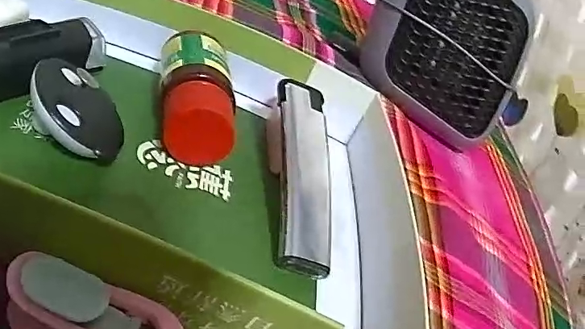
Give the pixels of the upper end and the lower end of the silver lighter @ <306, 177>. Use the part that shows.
<298, 78> and <304, 277>
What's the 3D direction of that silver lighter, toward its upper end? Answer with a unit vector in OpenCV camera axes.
x=-0.01, y=-0.86, z=0.51
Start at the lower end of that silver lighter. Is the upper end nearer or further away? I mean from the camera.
Further away.
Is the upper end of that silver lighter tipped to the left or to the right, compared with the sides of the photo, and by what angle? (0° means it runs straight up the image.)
2 deg to the left.
